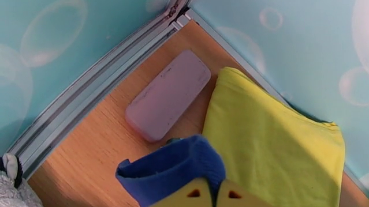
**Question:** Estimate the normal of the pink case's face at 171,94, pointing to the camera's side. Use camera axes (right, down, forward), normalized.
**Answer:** [0.39, -0.28, -0.88]

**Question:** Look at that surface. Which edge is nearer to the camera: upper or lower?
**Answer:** Lower.

